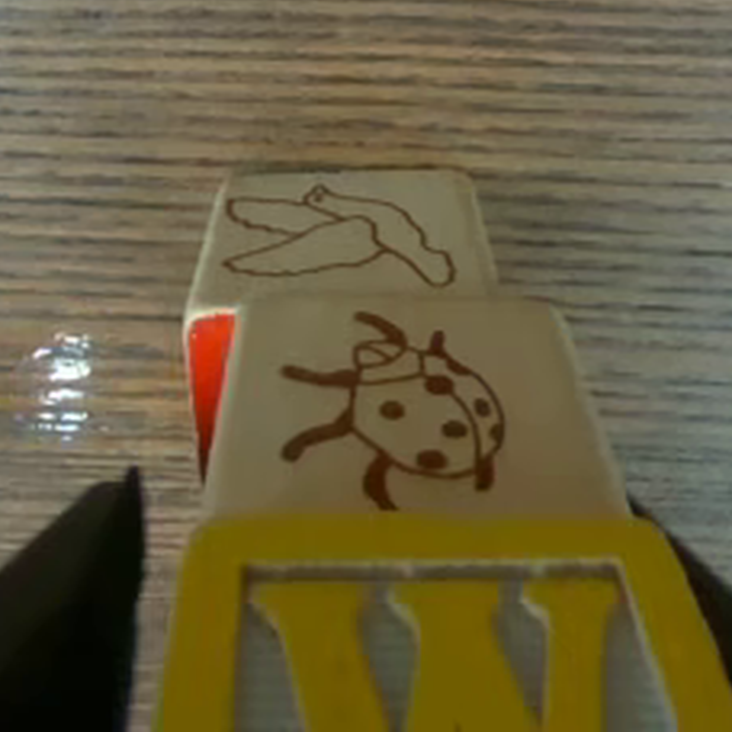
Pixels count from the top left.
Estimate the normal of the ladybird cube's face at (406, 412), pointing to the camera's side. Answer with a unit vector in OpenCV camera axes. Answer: x=0.05, y=-0.78, z=-0.63
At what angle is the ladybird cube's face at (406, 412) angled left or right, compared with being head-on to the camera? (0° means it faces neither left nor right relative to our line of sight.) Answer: 6 degrees right
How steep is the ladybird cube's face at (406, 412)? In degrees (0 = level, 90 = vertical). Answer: 86 degrees
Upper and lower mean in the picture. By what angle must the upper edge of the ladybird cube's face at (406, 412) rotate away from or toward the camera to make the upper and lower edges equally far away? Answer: Turn it 49 degrees toward the camera
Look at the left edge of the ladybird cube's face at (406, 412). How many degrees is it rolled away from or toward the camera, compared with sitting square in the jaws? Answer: 3 degrees toward
